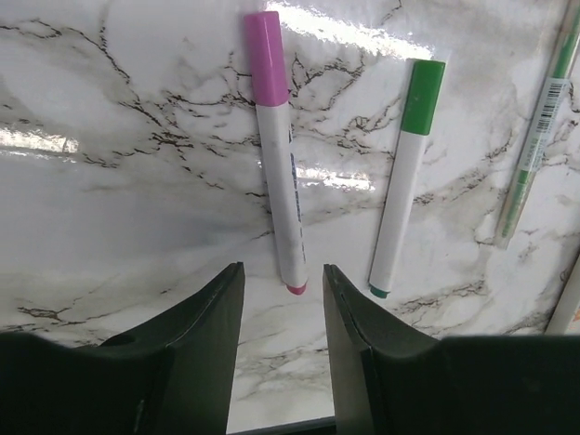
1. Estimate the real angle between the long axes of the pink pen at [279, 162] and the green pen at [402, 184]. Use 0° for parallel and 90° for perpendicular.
12 degrees
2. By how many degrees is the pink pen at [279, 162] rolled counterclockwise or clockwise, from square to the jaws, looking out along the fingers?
CCW by 5 degrees
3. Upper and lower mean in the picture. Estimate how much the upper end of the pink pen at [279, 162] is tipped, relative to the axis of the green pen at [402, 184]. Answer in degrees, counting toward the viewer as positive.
7
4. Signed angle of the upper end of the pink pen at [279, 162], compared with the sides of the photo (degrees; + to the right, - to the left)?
-8
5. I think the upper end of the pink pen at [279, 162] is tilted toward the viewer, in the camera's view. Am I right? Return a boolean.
true
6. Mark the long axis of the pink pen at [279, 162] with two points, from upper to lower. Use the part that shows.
[259, 11] and [297, 295]
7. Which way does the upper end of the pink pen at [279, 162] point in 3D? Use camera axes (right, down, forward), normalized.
x=-0.10, y=-0.82, z=-0.56
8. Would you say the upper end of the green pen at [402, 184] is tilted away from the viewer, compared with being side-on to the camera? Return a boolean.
false
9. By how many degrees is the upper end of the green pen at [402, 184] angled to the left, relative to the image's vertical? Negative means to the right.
-13
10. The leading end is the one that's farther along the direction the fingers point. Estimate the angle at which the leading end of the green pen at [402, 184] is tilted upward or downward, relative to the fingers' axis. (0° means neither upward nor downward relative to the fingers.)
up by 69 degrees
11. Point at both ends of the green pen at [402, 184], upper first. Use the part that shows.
[430, 60] and [376, 297]
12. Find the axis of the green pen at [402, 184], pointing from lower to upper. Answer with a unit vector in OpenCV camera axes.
x=0.06, y=-0.88, z=-0.46
